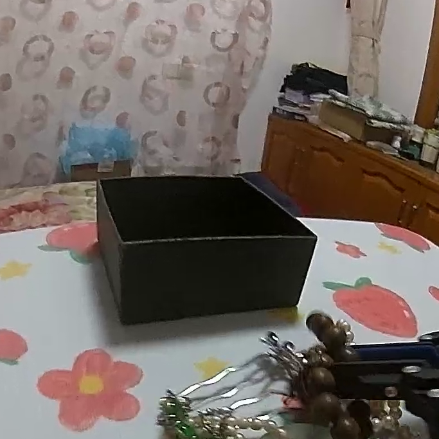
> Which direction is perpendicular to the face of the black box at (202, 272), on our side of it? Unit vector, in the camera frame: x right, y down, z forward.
(0.36, 0.40, -0.84)
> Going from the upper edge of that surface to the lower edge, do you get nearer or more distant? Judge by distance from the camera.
more distant
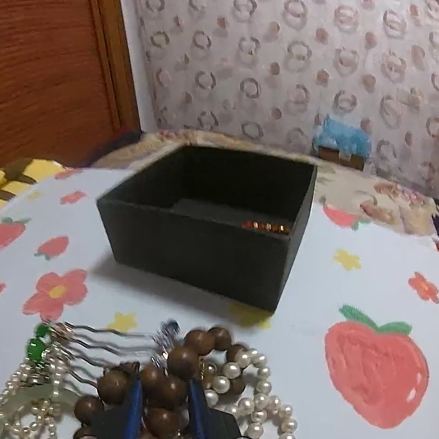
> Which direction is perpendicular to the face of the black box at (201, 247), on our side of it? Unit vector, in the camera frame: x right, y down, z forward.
(-0.39, 0.49, -0.78)
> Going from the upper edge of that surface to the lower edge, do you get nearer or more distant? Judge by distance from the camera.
more distant
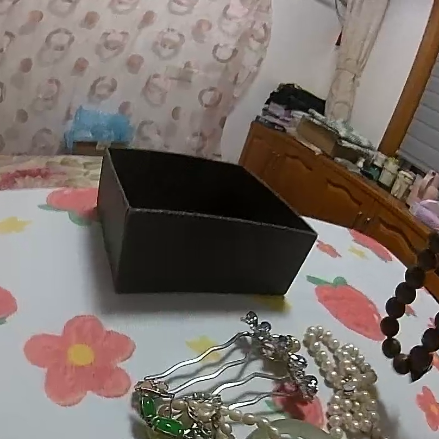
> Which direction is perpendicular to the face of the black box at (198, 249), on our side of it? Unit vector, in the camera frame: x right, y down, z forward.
(0.35, 0.49, -0.80)
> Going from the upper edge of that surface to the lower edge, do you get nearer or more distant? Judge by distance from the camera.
more distant
